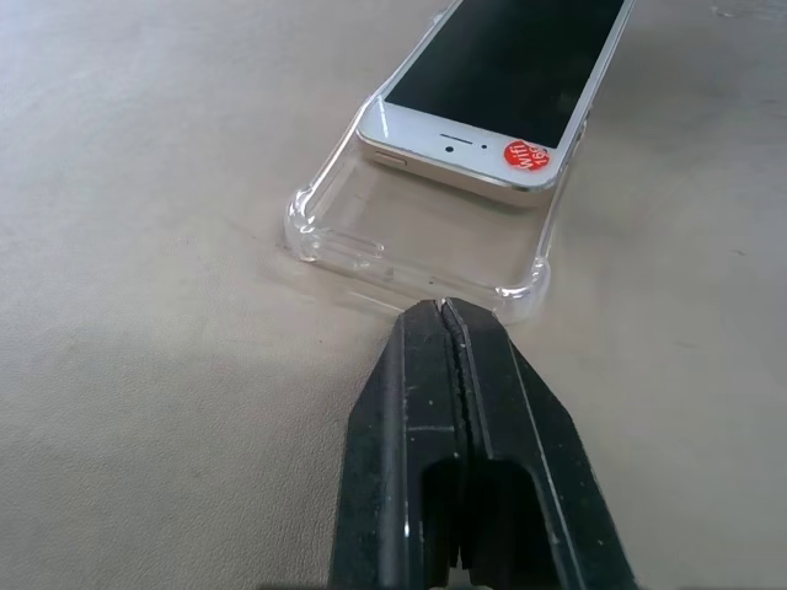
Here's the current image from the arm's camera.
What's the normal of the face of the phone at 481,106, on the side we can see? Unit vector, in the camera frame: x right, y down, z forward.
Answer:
x=-0.02, y=-0.53, z=-0.84
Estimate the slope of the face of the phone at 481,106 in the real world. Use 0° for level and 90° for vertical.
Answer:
4°
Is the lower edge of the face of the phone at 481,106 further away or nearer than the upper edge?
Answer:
nearer
